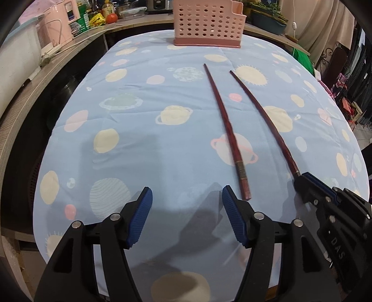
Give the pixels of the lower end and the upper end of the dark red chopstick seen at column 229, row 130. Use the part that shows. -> column 247, row 200 and column 204, row 63
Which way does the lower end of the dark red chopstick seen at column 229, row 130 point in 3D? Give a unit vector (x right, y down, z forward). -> (0.09, 0.87, -0.48)
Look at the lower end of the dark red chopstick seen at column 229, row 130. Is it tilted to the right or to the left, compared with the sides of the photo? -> To the right
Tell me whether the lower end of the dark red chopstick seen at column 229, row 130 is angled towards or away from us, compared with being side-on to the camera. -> Towards us
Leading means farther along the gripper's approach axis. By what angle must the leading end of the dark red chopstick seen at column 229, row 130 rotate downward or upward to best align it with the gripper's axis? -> Turn it downward by 45 degrees
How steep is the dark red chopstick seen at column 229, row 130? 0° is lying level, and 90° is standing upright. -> 1 degree
